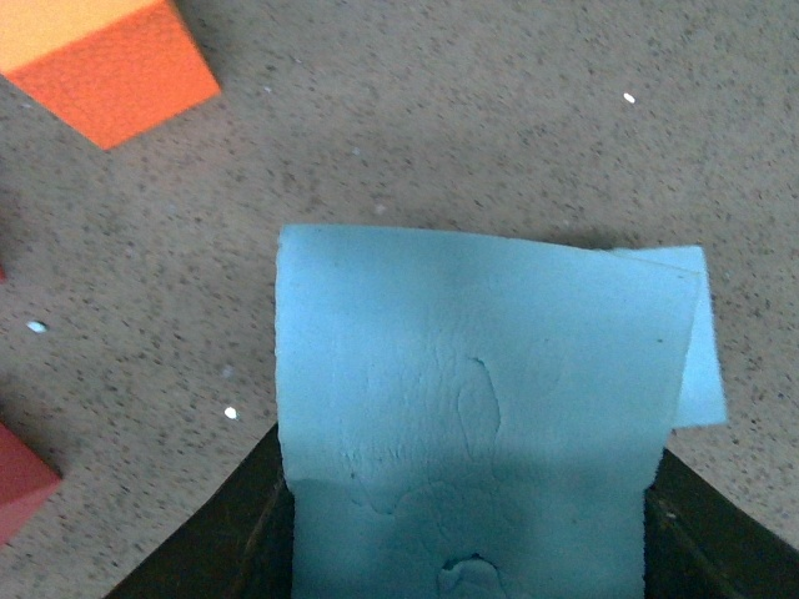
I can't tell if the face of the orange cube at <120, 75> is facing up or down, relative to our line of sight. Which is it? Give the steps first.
Normal (right, down, forward): x=0.49, y=0.87, z=-0.09
Result: down
